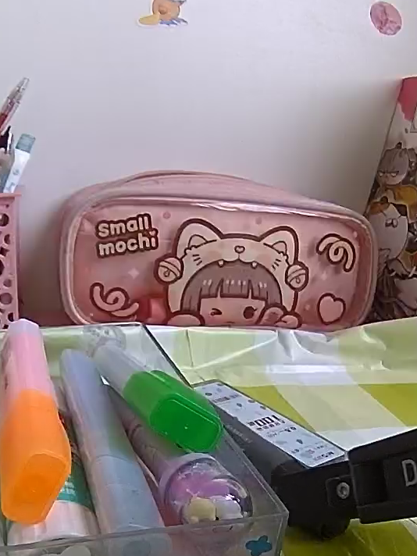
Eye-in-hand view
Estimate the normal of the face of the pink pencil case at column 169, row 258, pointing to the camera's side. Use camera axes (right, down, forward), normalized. [0.26, 0.22, -0.94]
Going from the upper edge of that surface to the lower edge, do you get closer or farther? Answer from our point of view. Farther.
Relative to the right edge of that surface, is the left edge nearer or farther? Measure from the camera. Nearer.
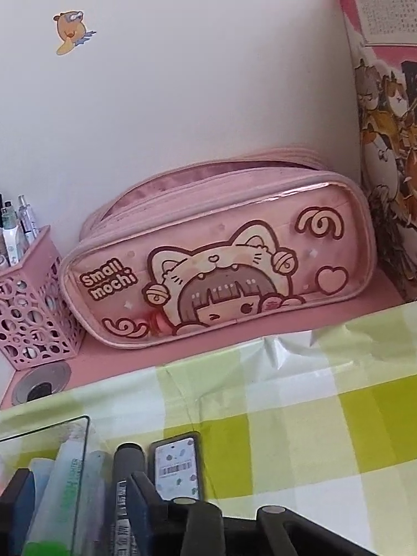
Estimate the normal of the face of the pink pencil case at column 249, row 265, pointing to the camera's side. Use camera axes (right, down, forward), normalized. [0.08, 0.43, -0.90]
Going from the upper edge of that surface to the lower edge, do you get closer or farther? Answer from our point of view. Farther.
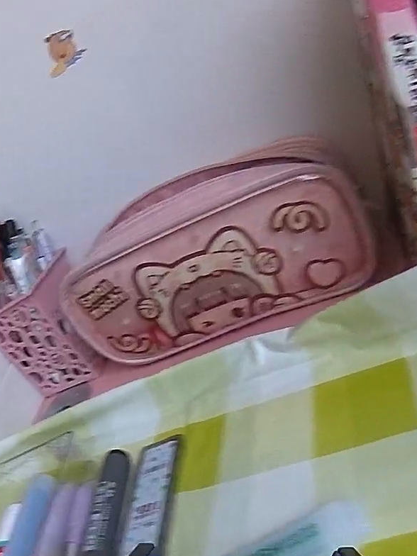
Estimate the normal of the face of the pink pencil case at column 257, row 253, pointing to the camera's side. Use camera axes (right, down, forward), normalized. [-0.09, 0.43, -0.90]
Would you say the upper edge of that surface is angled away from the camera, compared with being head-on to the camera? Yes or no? No.
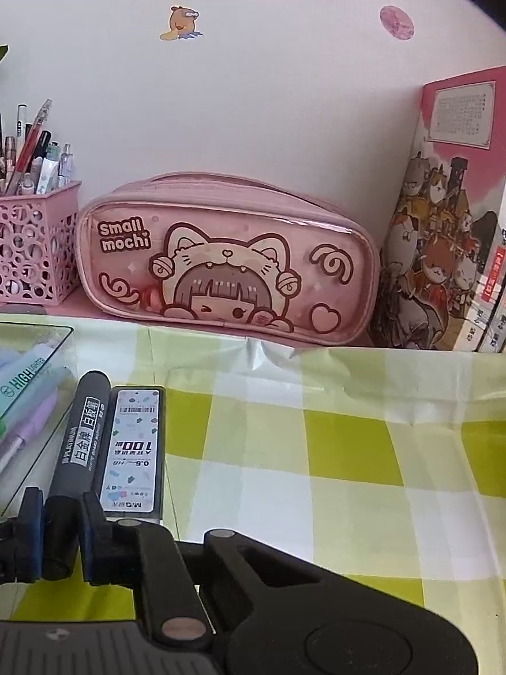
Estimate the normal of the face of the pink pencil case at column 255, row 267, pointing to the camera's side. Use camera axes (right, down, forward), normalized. [0.07, 0.41, -0.91]
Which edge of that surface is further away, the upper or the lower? Lower.
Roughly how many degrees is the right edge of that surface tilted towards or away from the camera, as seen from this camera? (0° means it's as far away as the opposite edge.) 6 degrees away.
